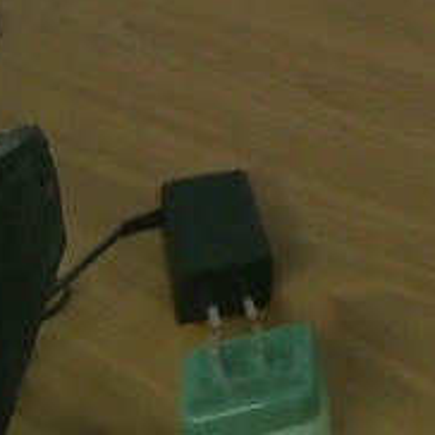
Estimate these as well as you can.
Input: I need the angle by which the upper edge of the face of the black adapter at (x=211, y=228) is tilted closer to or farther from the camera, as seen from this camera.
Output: 44 deg farther.
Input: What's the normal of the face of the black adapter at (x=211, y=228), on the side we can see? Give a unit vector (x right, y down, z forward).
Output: x=-0.06, y=-0.70, z=-0.71
